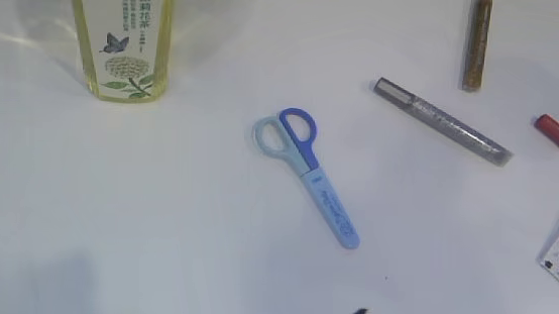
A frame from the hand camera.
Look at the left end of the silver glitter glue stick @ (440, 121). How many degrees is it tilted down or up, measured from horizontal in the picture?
up by 31°
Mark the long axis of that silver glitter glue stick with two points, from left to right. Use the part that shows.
(376, 83) and (507, 161)
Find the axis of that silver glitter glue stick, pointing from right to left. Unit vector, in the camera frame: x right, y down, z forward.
(-0.86, -0.51, -0.04)
